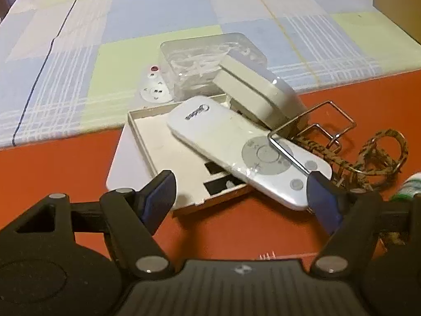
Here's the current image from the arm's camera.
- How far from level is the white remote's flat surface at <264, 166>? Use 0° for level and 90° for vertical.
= 4 degrees
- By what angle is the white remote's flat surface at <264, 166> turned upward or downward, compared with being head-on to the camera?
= up by 36 degrees
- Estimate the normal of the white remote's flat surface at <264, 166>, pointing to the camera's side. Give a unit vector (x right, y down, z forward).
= [-0.01, -0.60, -0.80]
